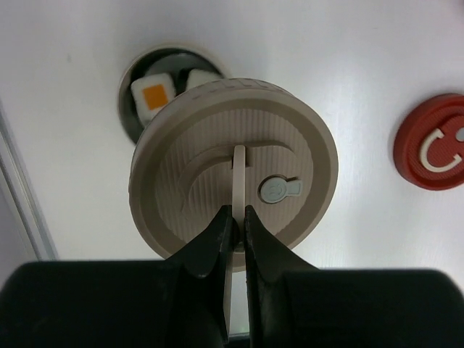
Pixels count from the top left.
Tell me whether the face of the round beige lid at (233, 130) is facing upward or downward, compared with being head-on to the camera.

down

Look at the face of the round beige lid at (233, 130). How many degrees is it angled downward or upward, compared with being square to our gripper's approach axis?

up by 22°

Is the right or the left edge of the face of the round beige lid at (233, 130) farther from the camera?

right

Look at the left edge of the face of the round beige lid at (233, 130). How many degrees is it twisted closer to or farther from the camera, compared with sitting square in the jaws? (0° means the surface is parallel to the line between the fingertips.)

closer by 11°

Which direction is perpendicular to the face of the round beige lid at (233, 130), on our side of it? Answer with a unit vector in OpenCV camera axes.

[0.16, 0.45, -0.88]

